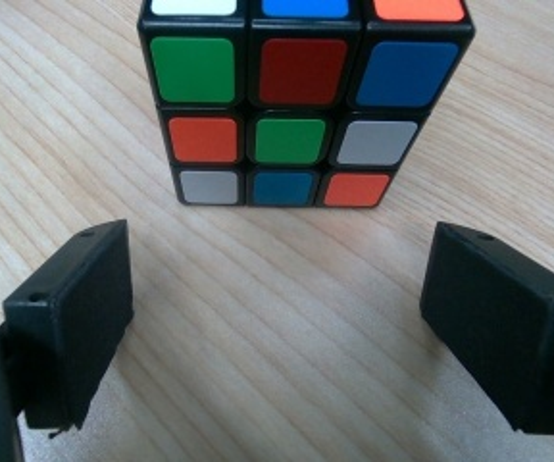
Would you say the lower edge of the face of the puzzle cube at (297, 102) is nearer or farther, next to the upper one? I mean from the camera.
farther

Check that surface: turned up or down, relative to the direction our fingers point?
down

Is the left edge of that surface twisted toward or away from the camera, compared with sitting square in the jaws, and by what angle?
away by 1°

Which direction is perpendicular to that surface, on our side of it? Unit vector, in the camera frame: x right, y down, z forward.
(0.03, 0.87, -0.49)

